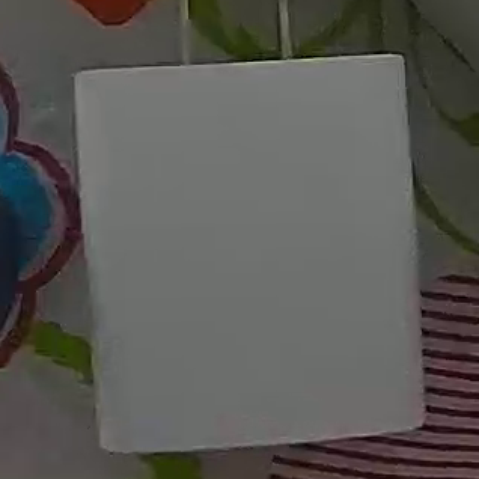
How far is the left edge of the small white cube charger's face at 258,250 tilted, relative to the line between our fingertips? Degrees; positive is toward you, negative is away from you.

2

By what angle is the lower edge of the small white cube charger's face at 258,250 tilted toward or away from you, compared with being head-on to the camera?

5 degrees away

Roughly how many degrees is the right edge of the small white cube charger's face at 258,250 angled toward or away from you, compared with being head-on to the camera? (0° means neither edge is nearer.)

2 degrees away

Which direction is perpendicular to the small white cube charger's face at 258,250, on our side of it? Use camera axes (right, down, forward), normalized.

x=0.02, y=0.07, z=-1.00

